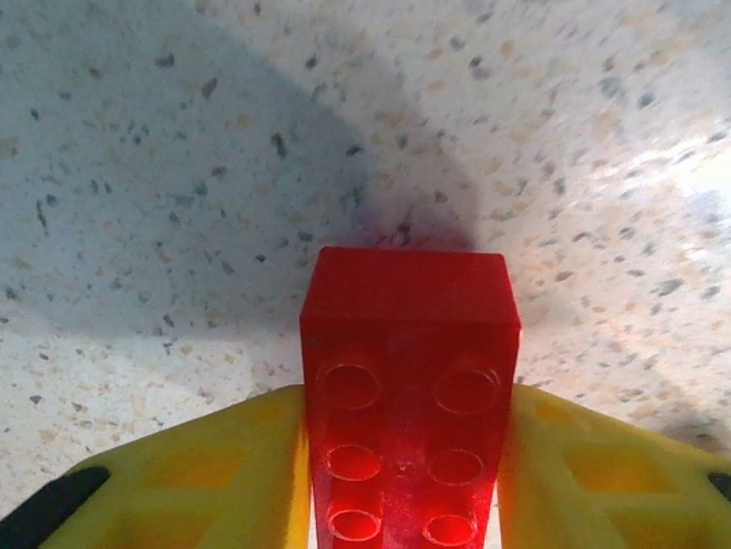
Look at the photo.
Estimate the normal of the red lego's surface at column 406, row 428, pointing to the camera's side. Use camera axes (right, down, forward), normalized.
(-0.09, 0.46, -0.88)
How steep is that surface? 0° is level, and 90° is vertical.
5°.
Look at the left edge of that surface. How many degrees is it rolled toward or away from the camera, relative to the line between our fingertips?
Away by 1°.
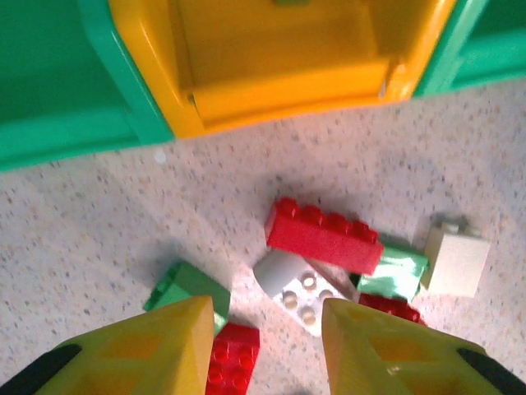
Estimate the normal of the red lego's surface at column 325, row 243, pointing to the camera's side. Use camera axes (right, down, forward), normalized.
(0.03, 0.20, -0.98)
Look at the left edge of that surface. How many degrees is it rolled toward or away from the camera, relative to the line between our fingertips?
Toward by 3°.
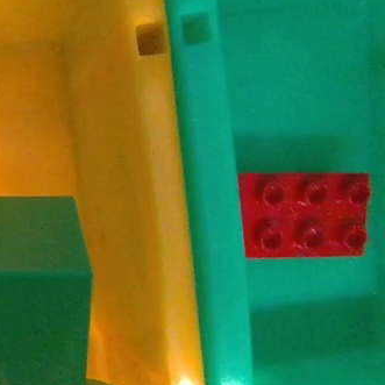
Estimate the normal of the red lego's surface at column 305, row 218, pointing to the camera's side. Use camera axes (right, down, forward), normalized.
(0.44, 0.01, -0.90)
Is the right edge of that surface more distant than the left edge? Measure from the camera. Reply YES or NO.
YES
